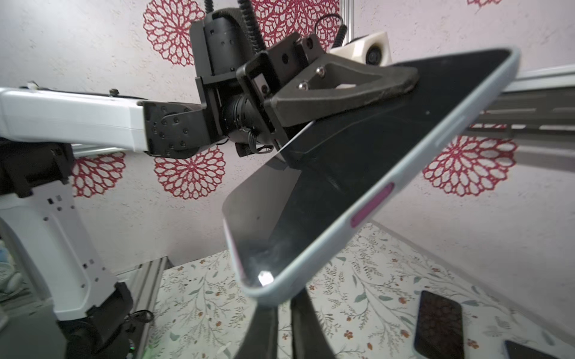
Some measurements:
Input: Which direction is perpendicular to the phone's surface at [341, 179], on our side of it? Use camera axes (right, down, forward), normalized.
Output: (-0.48, -0.71, -0.52)
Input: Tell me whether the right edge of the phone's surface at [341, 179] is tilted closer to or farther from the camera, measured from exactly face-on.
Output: closer to the camera
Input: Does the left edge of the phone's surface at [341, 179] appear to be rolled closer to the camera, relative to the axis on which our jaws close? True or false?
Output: false
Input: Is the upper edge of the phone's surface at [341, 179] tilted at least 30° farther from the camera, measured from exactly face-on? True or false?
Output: true
